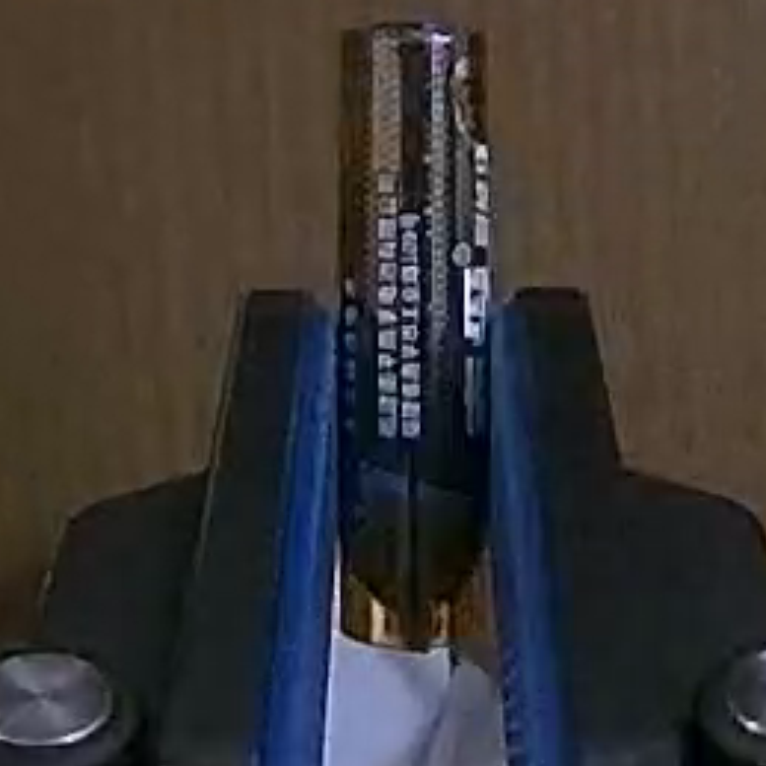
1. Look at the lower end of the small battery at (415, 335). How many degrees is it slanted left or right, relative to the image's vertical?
Left by 1°.
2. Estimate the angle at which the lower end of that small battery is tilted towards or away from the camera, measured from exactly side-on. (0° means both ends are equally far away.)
0°.
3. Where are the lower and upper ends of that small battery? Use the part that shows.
(410, 646) and (421, 22)
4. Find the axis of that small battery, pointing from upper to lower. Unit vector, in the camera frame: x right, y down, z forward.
x=-0.02, y=1.00, z=0.02
